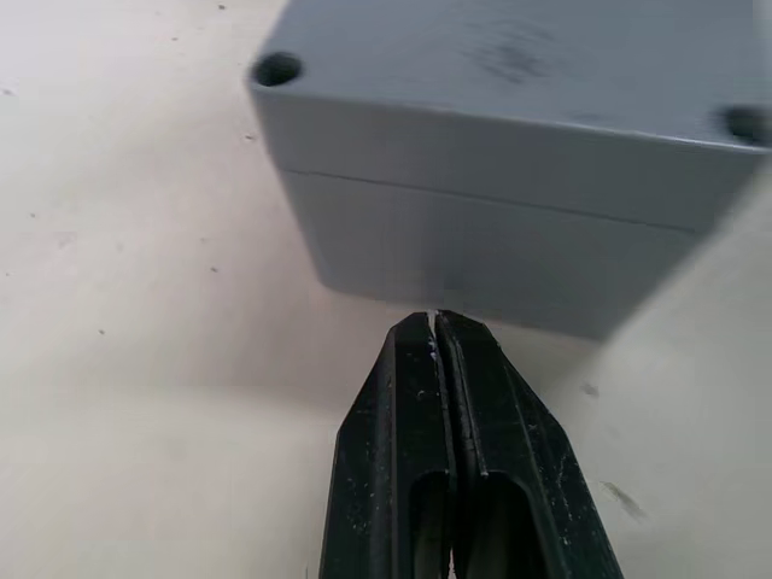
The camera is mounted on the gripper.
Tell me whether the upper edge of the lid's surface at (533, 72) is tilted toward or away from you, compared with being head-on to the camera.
Away.
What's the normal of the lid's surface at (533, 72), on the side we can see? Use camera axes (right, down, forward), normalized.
x=-0.04, y=-0.48, z=-0.88
